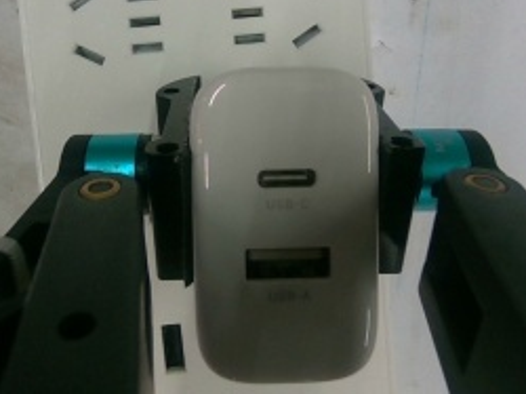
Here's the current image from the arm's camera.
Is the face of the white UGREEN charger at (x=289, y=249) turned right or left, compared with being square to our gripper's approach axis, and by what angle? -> 1 degree left
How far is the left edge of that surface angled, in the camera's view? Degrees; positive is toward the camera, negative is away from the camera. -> 7
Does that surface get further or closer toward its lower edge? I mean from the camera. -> further
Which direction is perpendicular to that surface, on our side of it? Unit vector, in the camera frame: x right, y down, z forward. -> x=0.06, y=0.17, z=-0.98
